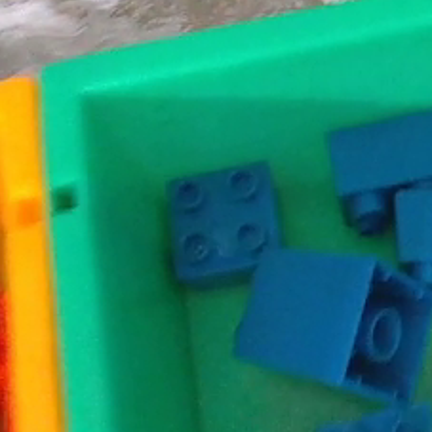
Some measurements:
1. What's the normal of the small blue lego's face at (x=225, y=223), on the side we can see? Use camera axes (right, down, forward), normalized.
[-0.22, -0.21, -0.95]
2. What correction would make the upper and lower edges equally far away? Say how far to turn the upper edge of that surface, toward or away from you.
Turn it 12° toward me
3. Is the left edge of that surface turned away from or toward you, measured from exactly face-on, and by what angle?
12° away
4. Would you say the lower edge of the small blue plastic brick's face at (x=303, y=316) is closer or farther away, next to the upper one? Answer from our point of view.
Closer
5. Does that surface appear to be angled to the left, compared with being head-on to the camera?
Yep
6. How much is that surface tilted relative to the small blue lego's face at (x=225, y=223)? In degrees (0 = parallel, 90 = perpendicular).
29°
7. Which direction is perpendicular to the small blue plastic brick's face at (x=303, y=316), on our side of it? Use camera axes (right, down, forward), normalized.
[-0.60, -0.40, -0.70]
